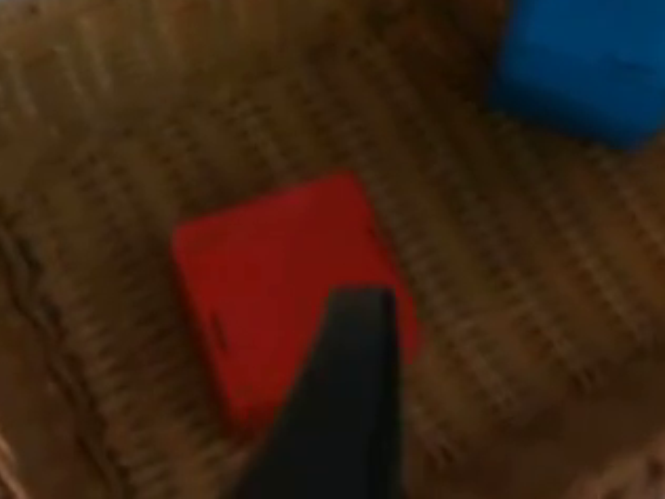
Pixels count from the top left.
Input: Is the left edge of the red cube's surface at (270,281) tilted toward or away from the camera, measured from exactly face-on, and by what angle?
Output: toward the camera by 5°
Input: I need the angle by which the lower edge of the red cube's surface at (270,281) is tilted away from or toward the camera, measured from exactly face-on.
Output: toward the camera by 17°
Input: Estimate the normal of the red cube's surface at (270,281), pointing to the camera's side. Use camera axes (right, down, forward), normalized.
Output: (0.12, -0.32, -0.94)
